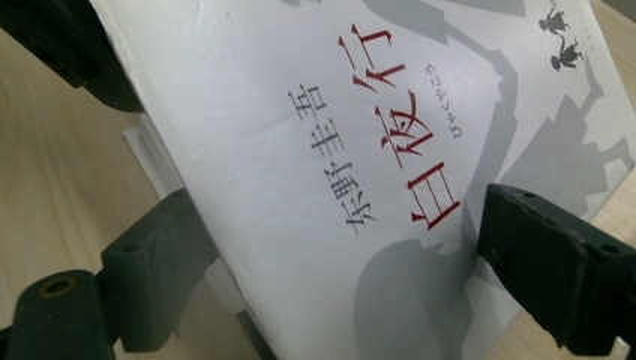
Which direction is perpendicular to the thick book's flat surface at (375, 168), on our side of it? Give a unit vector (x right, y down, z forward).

(0.42, -0.09, -0.90)

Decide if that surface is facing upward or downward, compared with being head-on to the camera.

up

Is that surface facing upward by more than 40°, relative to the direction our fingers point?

no

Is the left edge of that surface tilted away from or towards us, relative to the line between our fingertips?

towards

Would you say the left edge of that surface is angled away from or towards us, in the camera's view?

towards

